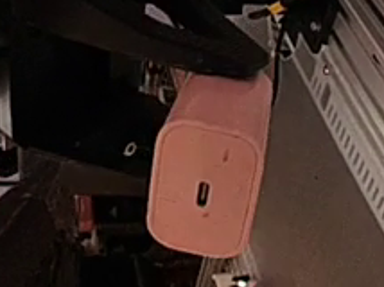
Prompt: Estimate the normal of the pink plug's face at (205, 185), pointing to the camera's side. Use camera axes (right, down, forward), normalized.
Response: (-0.19, 0.49, -0.85)

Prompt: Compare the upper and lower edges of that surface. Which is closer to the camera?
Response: upper

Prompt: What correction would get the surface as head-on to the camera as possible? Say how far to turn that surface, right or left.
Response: turn it 11° right

